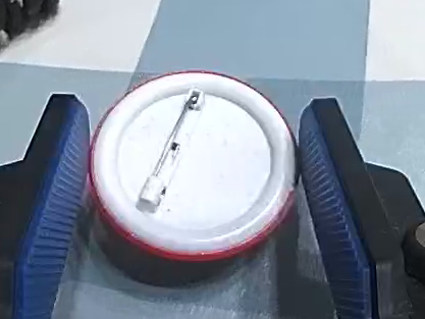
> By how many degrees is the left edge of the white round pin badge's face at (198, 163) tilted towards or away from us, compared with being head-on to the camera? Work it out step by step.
Normal (right, down, forward): x=0.00, y=-0.35, z=-0.94
Result: 1° away
